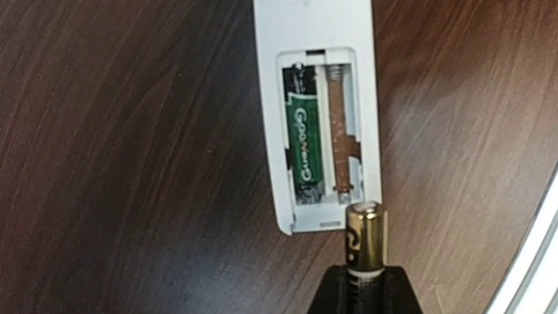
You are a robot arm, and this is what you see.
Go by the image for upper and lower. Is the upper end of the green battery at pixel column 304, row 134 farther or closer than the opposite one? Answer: Closer.
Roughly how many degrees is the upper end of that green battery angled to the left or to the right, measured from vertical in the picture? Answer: 4° to the left.
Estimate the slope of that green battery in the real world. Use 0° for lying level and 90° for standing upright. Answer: 18°.
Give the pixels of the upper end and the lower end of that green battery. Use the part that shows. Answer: column 299, row 65 and column 310, row 203
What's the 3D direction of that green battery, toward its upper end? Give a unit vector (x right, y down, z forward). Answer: (-0.09, -0.95, -0.30)
